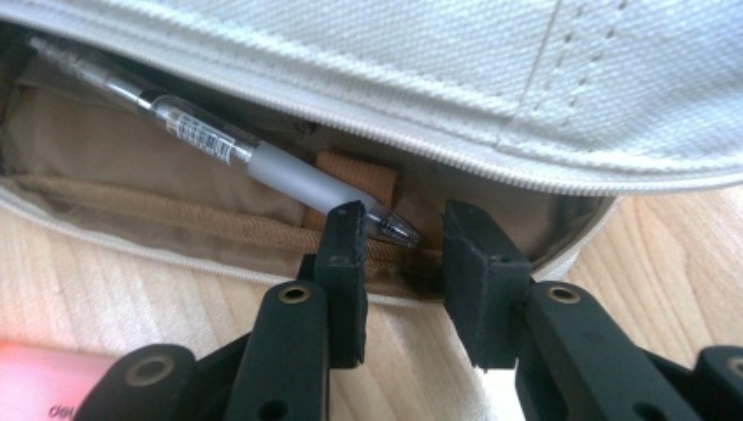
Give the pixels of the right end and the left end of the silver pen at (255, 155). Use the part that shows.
(418, 238) and (28, 40)

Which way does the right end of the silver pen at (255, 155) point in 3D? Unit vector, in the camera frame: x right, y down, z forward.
[0.89, 0.45, -0.04]

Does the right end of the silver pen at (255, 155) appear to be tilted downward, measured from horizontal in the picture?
yes

